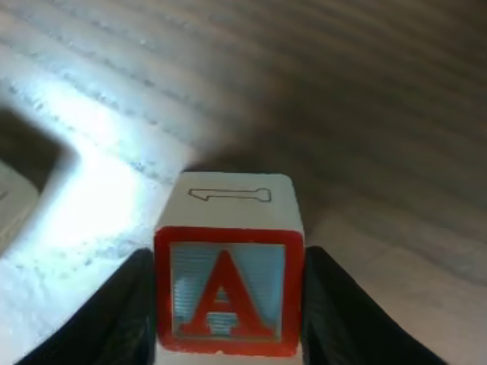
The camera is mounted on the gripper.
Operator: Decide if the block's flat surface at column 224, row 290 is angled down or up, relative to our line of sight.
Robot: down
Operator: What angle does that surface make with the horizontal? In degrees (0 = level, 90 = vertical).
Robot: 7 degrees
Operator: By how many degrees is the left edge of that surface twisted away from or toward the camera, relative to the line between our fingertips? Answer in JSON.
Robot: {"direction": "away", "degrees": 2}
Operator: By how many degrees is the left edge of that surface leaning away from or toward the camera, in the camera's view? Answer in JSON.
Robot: {"direction": "away", "degrees": 3}
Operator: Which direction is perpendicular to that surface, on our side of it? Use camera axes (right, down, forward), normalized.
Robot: x=0.00, y=0.24, z=-0.97
